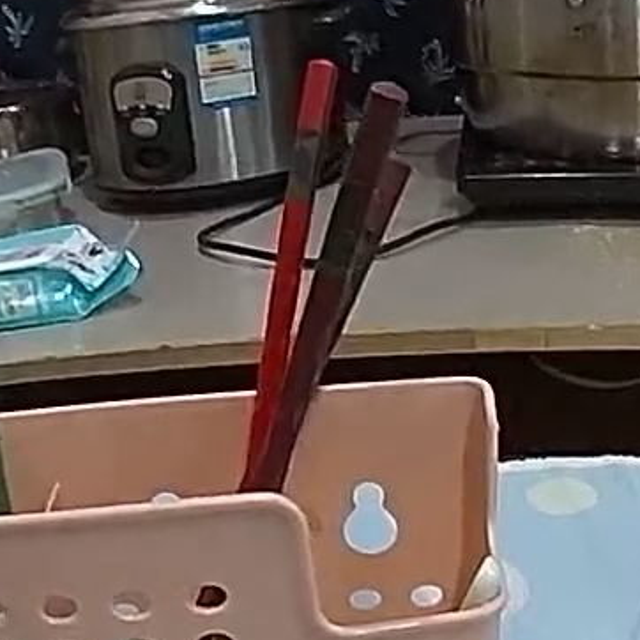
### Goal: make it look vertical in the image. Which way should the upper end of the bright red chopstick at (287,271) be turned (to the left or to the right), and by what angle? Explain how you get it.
Ends: upper (324,58); lower (253,486)
Result: turn it 9° to the left

